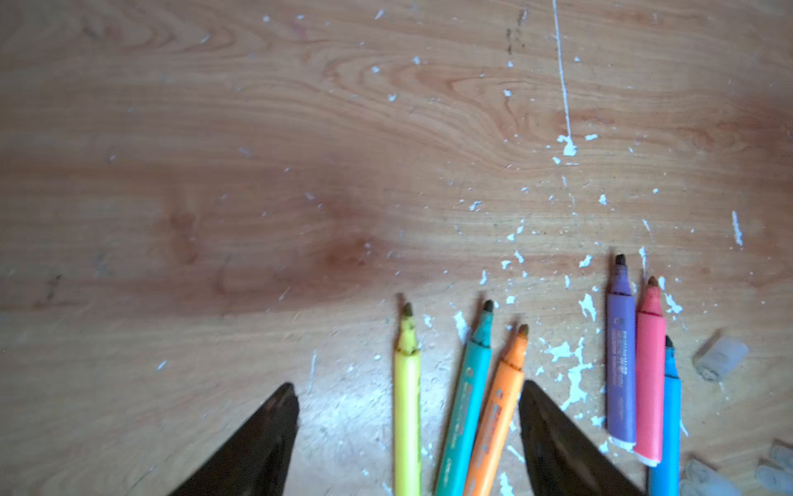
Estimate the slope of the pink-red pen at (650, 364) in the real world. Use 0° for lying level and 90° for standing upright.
1 degree
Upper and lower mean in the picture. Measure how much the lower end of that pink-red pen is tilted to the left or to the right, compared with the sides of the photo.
left by 2 degrees
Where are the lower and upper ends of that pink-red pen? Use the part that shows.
(647, 465) and (652, 276)
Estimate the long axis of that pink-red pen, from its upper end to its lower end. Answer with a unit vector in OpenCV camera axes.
x=-0.08, y=1.00, z=-0.02
